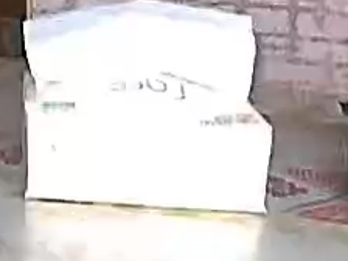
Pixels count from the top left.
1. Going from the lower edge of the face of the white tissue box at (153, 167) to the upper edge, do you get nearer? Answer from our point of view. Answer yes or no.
yes
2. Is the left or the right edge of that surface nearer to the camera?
left
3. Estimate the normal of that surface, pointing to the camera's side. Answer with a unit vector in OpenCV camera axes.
x=0.17, y=0.28, z=-0.94
